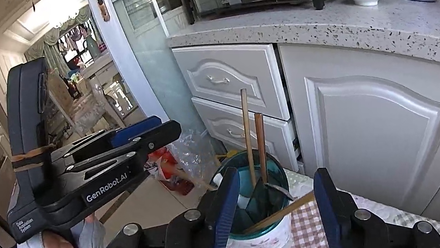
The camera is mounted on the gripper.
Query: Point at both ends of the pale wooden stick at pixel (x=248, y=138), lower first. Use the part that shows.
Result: (x=254, y=187) and (x=242, y=88)
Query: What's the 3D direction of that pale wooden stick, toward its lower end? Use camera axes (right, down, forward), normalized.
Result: x=0.13, y=0.97, z=0.21
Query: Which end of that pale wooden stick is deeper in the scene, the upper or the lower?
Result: lower
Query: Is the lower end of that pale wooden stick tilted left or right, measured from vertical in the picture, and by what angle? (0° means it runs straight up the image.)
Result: right by 7 degrees
